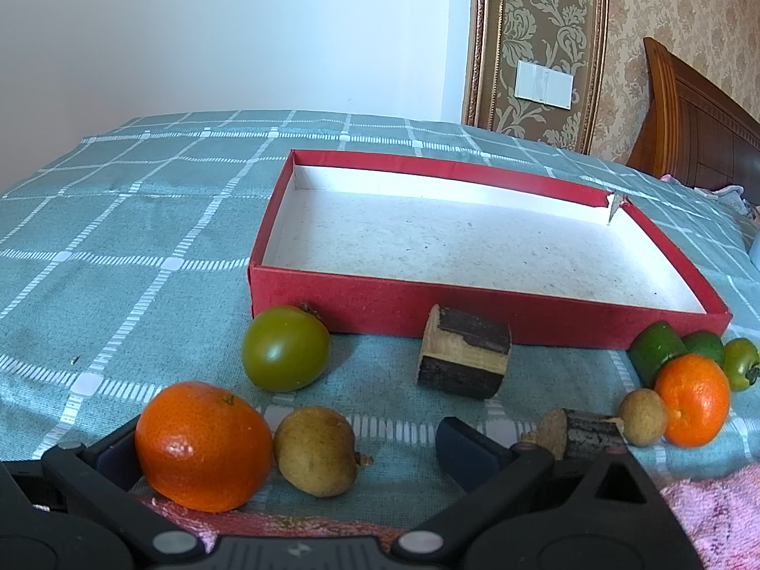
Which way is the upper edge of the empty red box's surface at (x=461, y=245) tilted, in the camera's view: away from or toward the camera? Away.
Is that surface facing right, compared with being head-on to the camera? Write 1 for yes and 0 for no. 1
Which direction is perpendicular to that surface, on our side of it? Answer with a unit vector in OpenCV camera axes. [0.13, -0.81, -0.57]
